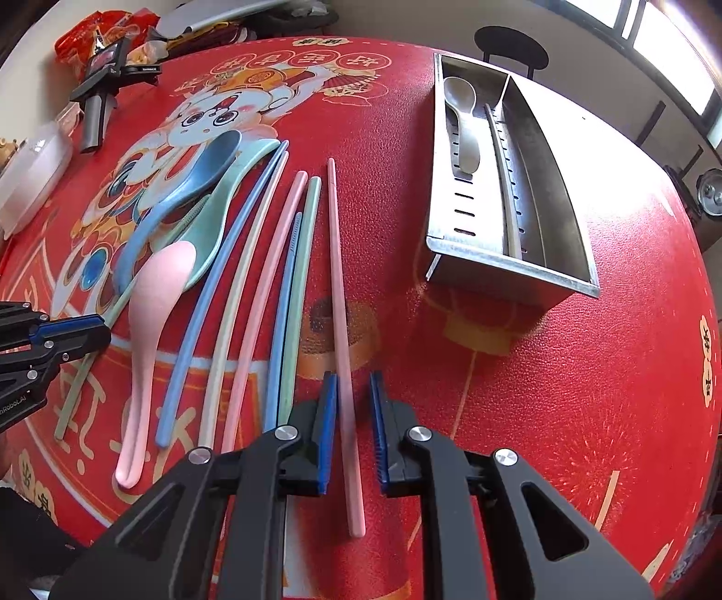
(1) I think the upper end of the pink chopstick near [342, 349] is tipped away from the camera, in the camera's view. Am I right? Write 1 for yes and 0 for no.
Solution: 1
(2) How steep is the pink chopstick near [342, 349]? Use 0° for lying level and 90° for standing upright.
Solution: 0 degrees.
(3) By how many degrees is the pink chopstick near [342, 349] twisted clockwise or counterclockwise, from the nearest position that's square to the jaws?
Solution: 6 degrees counterclockwise.
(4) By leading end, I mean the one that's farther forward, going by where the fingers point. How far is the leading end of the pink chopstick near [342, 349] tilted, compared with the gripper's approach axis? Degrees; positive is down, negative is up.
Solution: -54
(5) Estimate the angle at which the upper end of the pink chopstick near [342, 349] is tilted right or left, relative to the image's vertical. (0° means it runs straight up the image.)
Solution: 4 degrees left.
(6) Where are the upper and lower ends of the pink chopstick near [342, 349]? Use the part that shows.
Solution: [330, 158] and [357, 538]
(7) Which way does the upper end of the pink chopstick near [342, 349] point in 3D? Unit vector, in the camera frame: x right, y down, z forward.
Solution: [-0.09, -0.92, 0.39]
